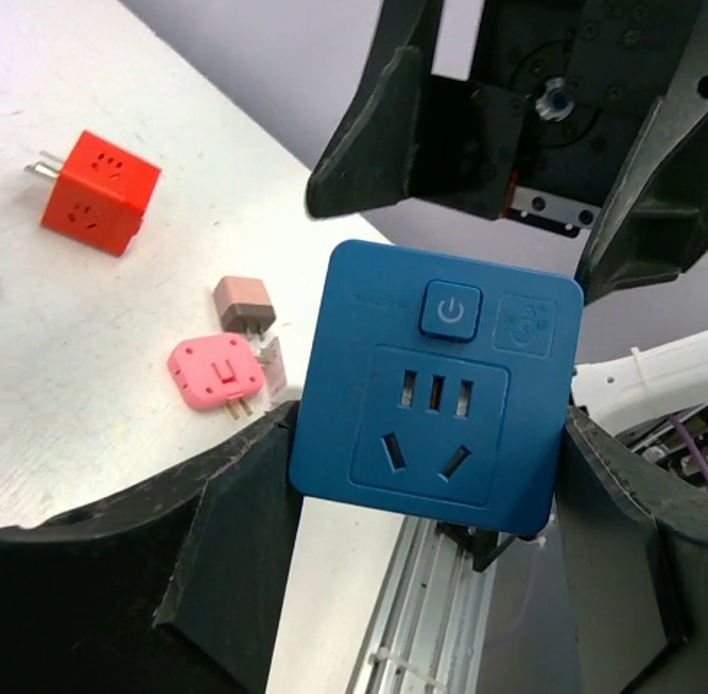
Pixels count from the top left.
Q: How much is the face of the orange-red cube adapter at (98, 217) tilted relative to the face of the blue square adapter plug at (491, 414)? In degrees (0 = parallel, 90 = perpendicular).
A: 57 degrees.
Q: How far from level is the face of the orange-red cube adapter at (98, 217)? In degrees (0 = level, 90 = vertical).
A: 89 degrees.
